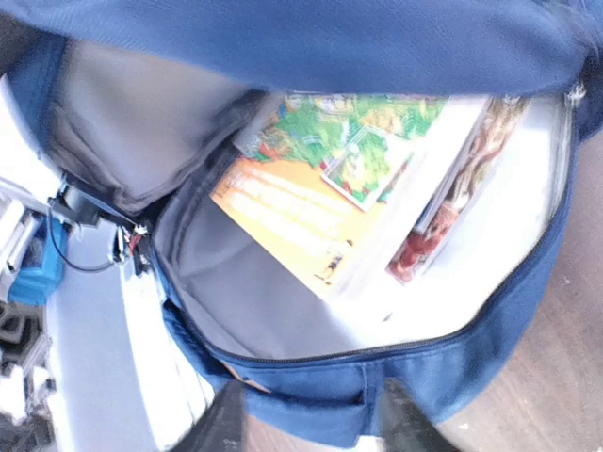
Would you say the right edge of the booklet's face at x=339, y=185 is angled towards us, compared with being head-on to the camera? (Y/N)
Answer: Y
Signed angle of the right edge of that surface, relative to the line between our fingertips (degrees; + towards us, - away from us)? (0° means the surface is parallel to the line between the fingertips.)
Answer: 31
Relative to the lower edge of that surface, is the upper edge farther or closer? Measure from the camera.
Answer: farther
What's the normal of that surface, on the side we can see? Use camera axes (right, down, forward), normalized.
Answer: x=-0.54, y=-0.38, z=-0.75
